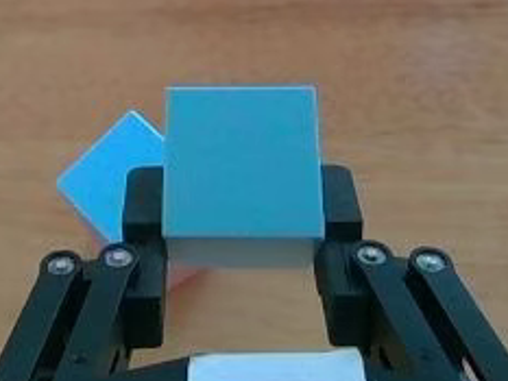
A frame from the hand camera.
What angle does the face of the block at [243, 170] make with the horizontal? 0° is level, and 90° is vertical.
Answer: 3°
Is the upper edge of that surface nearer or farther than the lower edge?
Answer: farther
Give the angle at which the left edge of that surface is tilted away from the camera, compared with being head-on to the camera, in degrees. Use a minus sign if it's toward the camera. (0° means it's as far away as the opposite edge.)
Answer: -1
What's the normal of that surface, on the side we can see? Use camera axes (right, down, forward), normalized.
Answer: x=0.02, y=-0.34, z=-0.94
